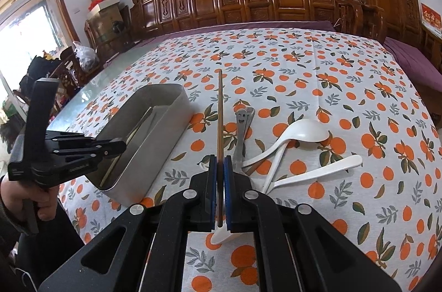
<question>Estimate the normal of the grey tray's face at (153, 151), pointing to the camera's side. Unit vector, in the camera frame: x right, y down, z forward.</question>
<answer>[0.91, 0.18, -0.38]</answer>
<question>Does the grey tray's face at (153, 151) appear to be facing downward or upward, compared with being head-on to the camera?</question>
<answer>downward</answer>
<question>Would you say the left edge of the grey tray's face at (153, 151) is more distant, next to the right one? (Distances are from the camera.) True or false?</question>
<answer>false</answer>
